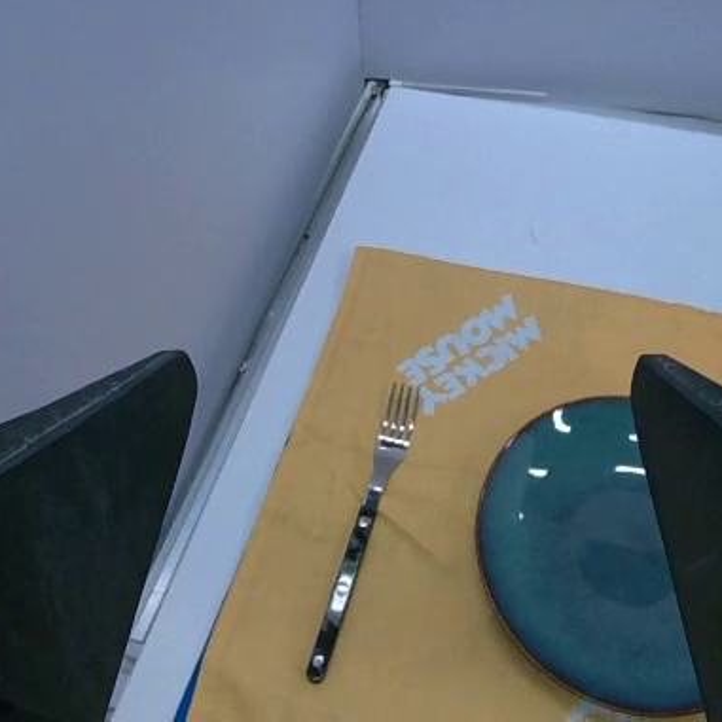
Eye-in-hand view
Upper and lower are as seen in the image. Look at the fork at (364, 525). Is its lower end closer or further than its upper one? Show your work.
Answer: Ends: lower (311, 681); upper (411, 386)
Axis, upper to lower (right, down, forward): [-0.32, 0.81, -0.50]
Result: Closer
